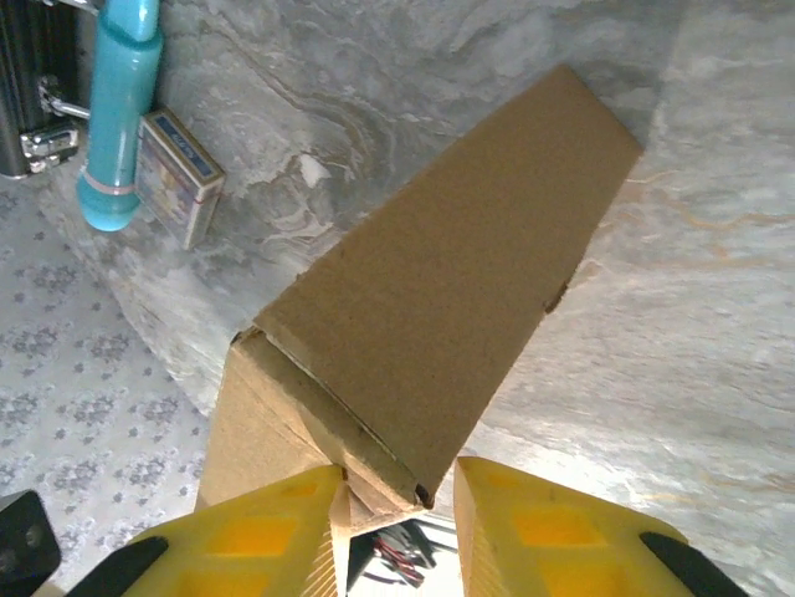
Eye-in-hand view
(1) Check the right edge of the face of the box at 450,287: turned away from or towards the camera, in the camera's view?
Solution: away from the camera
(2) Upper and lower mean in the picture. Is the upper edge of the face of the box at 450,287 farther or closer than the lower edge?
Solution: farther
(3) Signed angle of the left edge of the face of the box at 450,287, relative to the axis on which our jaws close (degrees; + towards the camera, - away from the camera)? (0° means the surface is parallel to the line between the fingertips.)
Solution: 26
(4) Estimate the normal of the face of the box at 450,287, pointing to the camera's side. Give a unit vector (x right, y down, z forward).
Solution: x=0.43, y=-0.37, z=-0.82
